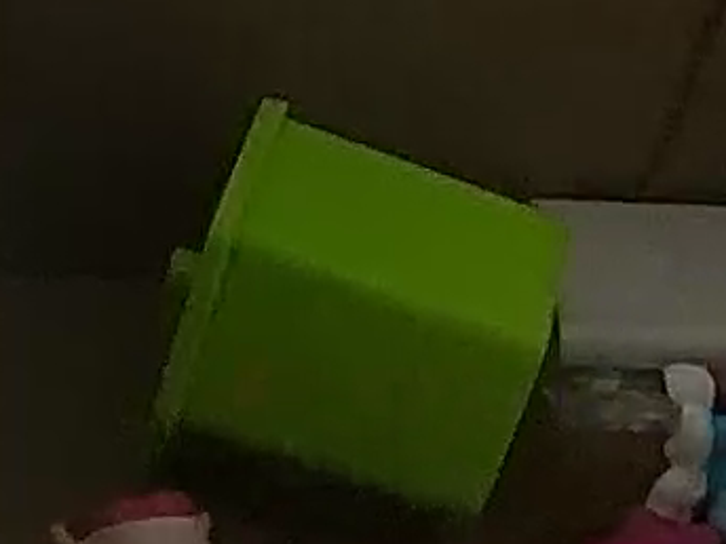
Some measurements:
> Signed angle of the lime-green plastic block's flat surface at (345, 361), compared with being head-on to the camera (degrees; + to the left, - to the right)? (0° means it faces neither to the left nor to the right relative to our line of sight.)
2
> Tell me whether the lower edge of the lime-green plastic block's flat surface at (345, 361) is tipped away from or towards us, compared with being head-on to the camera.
away
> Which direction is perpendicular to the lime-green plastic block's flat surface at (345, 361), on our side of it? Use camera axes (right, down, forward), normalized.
x=-0.03, y=0.33, z=-0.94
